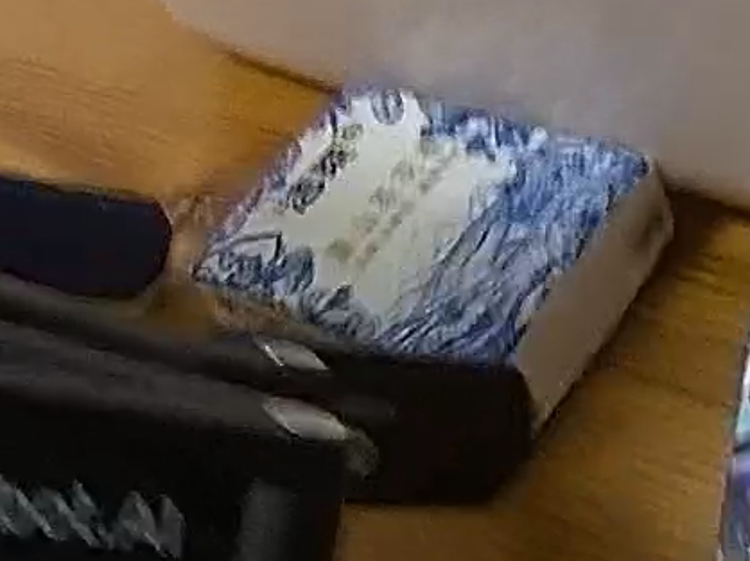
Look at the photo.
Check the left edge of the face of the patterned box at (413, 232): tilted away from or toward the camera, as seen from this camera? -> away
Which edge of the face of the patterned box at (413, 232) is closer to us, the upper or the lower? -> lower
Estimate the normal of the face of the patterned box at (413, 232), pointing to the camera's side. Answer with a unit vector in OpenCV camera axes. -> [-0.33, -0.68, -0.66]
